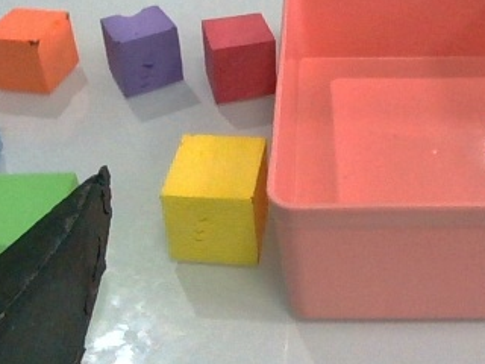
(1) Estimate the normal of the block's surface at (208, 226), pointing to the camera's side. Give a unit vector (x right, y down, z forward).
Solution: (-0.14, 0.69, -0.71)
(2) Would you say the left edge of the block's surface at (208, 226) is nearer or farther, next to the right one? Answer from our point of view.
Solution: Farther
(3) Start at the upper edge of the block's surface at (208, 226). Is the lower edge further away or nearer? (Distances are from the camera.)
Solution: Further away
